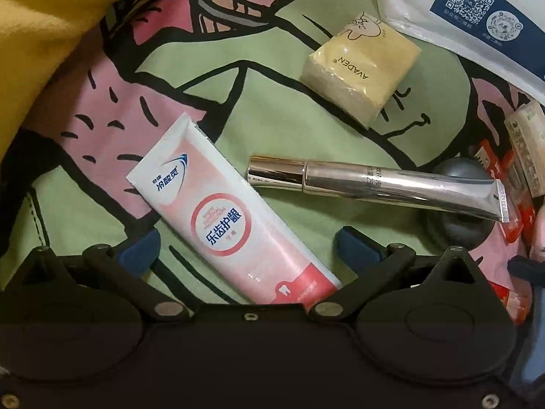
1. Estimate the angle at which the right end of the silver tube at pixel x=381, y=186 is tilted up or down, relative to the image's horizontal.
7° down
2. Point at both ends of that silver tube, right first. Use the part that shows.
x=511, y=201 and x=247, y=168
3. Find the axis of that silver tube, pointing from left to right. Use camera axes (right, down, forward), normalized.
[0.98, 0.15, -0.12]
